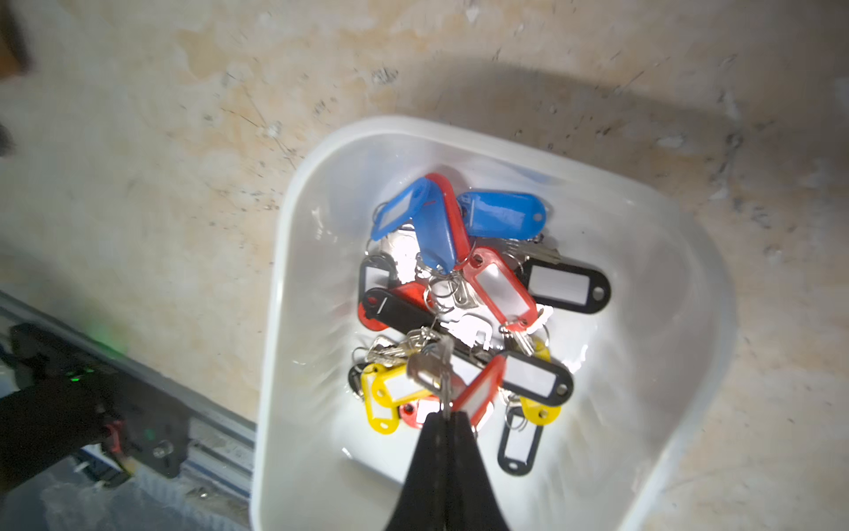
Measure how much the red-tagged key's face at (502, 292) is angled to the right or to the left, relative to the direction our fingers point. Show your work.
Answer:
Normal (right, down, forward): (-0.23, 0.28, -0.93)
Fingers: (0.04, -0.46, 0.89)
Result: 11 deg left.
